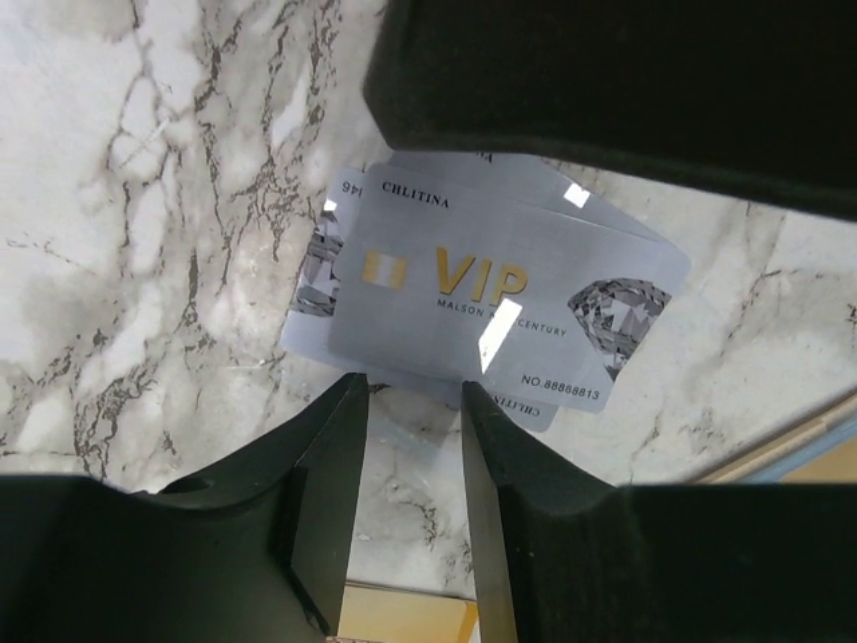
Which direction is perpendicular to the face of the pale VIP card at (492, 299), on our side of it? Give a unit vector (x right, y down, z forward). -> (0.08, 0.28, -0.96)
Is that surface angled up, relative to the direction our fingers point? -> Yes.
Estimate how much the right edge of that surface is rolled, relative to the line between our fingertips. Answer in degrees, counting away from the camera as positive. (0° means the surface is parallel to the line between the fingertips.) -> 5
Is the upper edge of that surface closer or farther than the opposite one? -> Closer.
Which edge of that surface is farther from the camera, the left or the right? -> The right edge.
